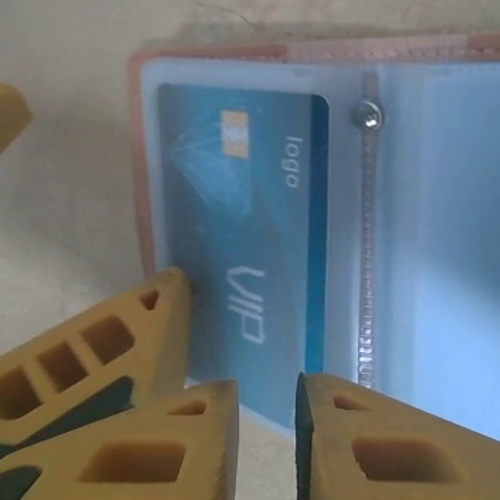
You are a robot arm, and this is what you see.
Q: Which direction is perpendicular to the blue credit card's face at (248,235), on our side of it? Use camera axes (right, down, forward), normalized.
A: x=-0.66, y=0.27, z=-0.70
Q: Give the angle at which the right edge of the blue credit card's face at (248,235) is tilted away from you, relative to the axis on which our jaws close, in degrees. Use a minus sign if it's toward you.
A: -39
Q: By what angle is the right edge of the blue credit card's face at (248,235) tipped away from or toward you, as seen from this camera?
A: 43° toward me.
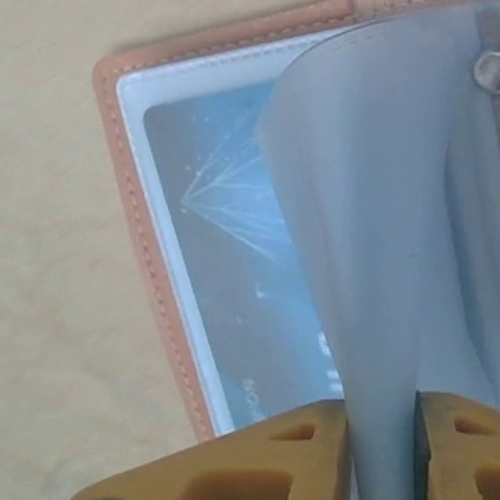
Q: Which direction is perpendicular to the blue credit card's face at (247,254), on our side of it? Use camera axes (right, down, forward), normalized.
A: x=-0.53, y=0.37, z=-0.76
